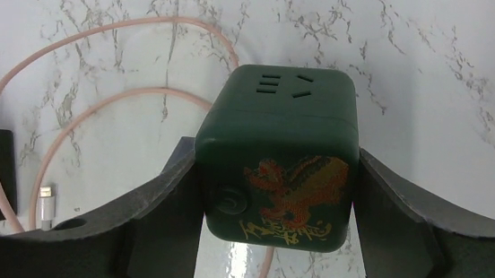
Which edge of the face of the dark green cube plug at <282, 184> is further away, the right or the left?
Left.
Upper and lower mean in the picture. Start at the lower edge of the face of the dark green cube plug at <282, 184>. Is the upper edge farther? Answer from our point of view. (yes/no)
No.
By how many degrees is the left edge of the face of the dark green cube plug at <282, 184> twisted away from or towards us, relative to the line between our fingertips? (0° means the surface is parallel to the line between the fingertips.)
9° away.
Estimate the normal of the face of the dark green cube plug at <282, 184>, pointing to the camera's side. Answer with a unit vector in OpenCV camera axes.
x=-0.23, y=0.50, z=-0.83
